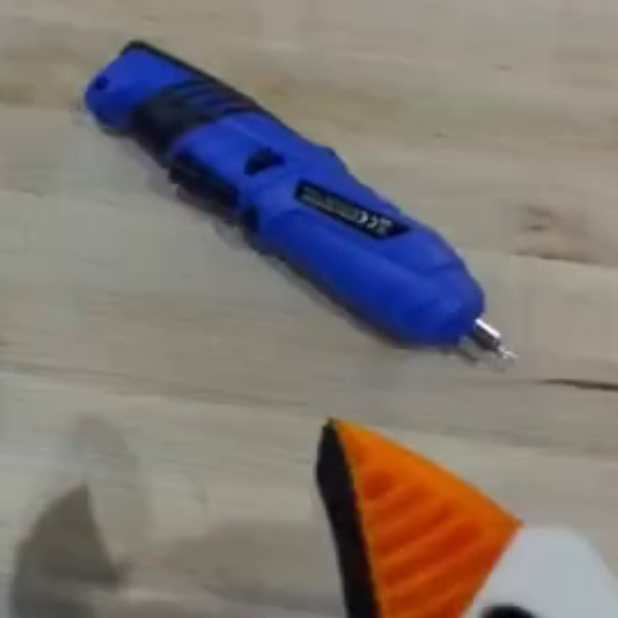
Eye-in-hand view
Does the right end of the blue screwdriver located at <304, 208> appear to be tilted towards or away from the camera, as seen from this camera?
Towards the camera
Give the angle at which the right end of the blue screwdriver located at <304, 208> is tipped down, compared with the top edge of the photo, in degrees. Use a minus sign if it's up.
36
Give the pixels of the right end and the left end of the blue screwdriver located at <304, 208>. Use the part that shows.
<511, 361> and <104, 61>
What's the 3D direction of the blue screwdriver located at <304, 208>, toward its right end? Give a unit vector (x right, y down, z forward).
(0.78, 0.62, -0.08)
